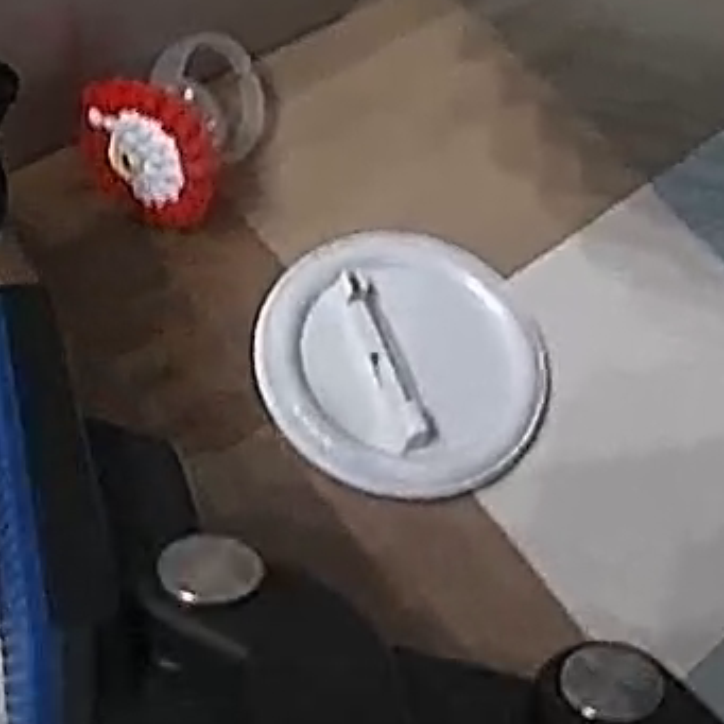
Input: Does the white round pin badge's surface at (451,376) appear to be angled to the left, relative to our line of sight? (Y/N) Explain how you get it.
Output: Normal (right, down, forward): x=0.27, y=-0.50, z=-0.82
Result: N
